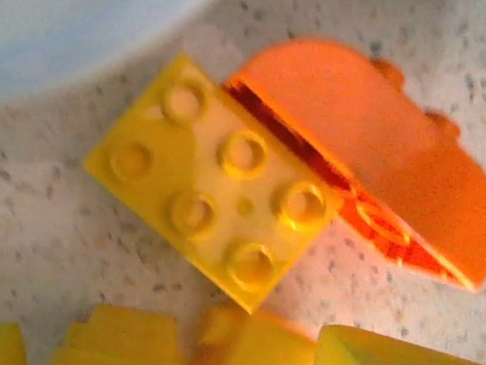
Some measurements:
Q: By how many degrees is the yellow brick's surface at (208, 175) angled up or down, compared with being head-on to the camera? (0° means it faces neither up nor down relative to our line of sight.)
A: 0 deg.
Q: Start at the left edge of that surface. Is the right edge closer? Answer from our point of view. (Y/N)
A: N
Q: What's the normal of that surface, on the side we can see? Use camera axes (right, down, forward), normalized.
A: (0.24, 0.01, -0.97)
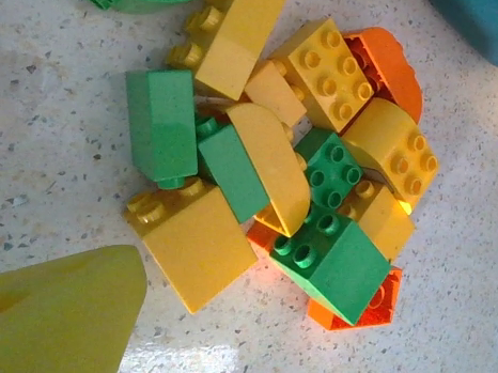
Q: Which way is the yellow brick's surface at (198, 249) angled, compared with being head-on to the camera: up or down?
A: Down.
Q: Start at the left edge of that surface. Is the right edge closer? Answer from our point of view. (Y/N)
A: N
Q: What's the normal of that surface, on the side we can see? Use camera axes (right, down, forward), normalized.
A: (0.44, 0.20, -0.88)
